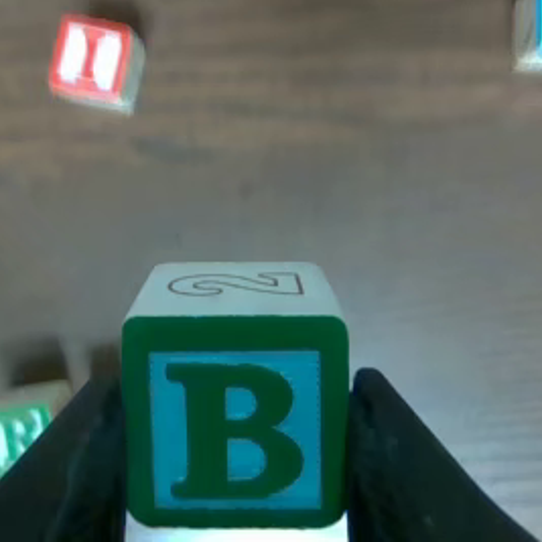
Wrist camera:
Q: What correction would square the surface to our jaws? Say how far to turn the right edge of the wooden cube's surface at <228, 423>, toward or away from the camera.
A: Turn it 5 degrees away from the camera
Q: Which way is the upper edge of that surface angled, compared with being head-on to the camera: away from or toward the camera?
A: Toward
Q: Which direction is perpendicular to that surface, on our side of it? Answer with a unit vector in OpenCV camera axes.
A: x=-0.01, y=0.19, z=-0.98
